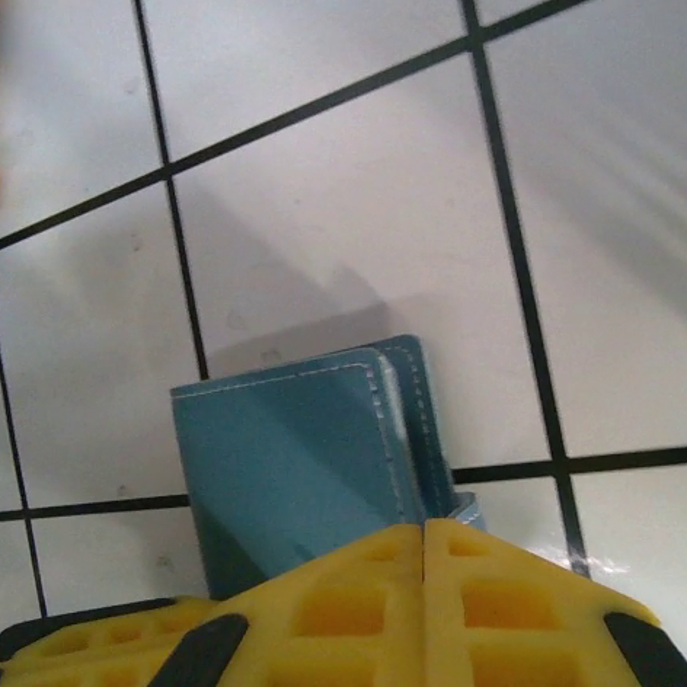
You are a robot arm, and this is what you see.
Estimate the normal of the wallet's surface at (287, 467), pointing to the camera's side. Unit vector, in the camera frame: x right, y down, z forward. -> x=-0.56, y=0.10, z=-0.82
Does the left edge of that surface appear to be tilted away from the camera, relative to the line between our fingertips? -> Yes.
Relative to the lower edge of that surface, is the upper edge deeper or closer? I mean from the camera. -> Closer.
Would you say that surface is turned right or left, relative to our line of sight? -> Left.
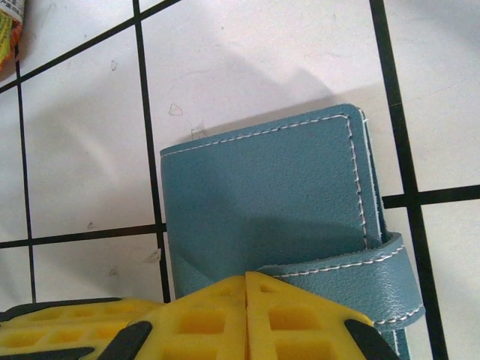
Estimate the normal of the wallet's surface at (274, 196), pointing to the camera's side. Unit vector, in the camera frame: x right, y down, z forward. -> x=-0.43, y=-0.03, z=-0.90
